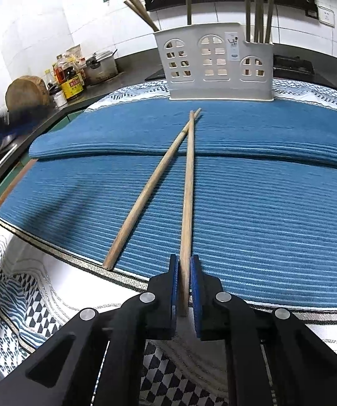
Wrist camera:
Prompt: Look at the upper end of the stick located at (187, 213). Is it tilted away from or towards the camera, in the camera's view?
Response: Away from the camera

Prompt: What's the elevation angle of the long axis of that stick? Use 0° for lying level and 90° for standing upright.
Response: 2 deg

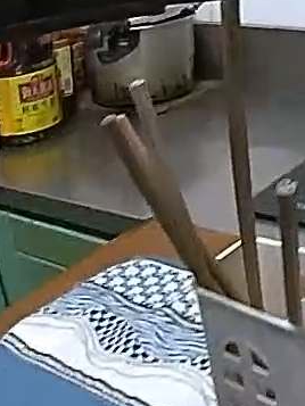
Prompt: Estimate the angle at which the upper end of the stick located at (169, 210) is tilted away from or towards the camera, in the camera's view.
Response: 25 deg towards the camera

